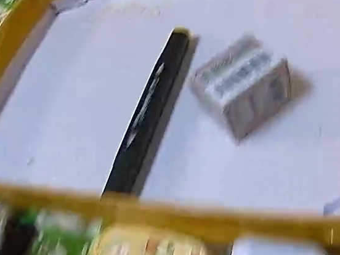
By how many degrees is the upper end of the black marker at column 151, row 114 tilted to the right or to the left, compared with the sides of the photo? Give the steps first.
Ends: upper column 186, row 30; lower column 118, row 199
Result: 22° right

